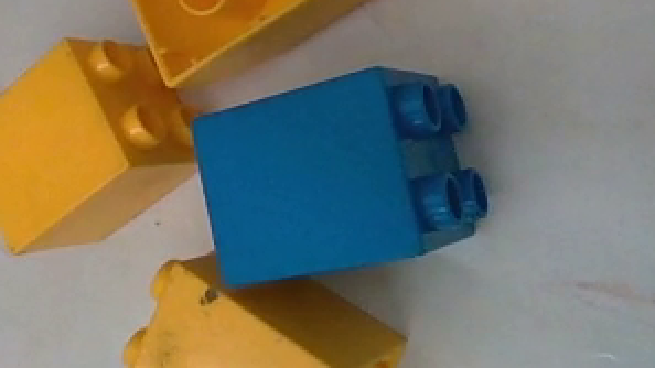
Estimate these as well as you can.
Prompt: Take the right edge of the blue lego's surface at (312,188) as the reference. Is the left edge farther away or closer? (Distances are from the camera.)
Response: Farther away.

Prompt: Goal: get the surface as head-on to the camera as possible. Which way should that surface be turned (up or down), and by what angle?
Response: Turn it 4 degrees up.

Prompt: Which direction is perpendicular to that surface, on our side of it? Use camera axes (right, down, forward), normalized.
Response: [-0.39, 0.06, -0.92]

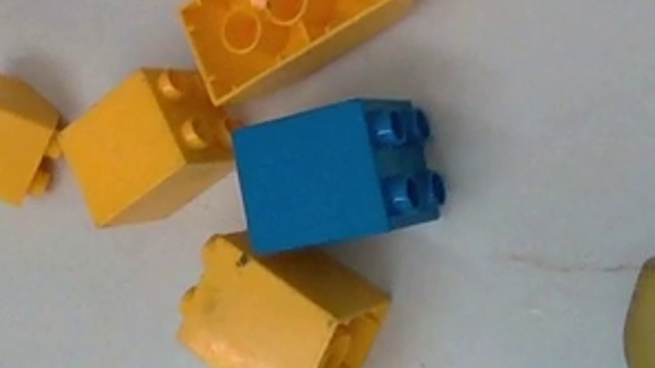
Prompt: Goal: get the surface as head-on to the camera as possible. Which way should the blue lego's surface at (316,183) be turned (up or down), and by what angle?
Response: Turn it 4 degrees up.

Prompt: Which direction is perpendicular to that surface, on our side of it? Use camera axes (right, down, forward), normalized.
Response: [-0.45, 0.07, -0.89]

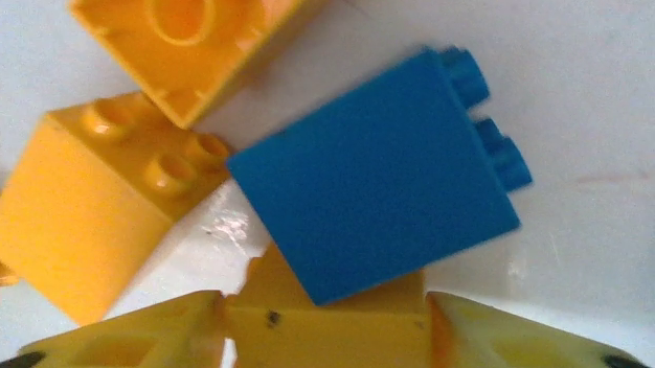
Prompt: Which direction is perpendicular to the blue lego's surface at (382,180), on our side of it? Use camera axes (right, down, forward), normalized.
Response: [-0.17, 0.34, -0.93]

